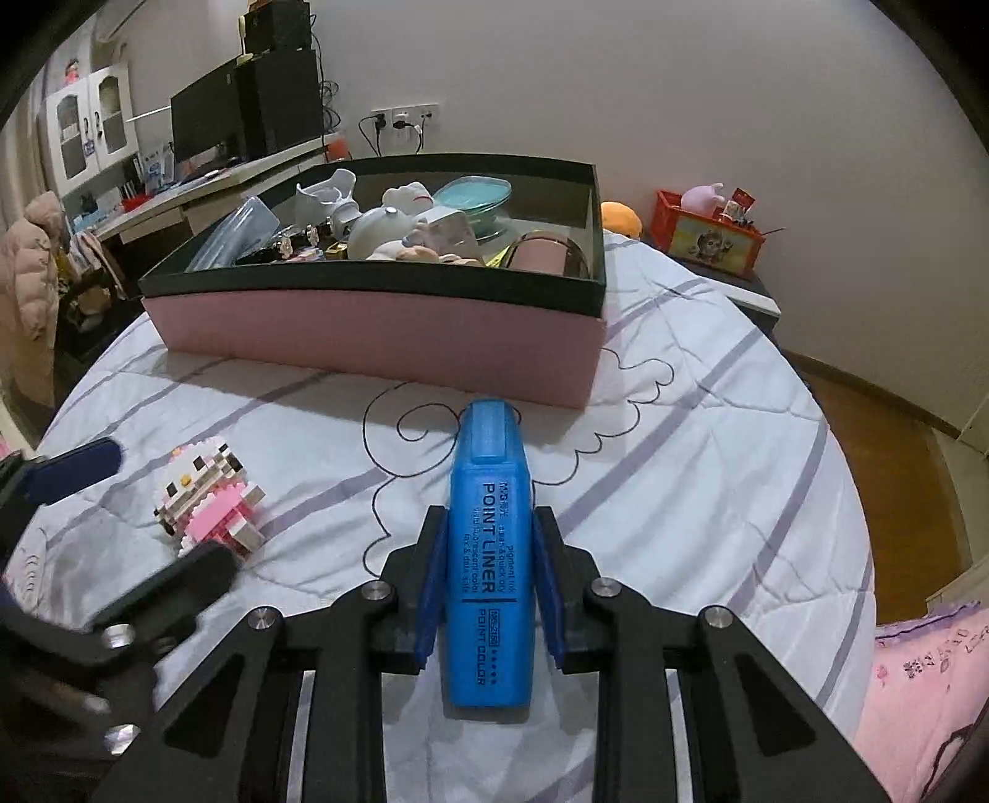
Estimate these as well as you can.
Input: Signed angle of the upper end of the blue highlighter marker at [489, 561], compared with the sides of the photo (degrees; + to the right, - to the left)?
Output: 0
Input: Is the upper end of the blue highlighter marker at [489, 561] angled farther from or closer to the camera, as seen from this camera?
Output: Farther
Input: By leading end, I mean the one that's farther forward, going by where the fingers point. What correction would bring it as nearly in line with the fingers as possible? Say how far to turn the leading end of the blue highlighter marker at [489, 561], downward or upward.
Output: Turn it down by 43 degrees
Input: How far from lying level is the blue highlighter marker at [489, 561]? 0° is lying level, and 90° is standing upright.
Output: 8 degrees
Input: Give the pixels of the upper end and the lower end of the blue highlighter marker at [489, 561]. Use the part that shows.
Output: [489, 399] and [489, 719]
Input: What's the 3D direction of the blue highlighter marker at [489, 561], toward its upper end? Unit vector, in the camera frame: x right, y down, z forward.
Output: [-0.01, -0.82, 0.58]
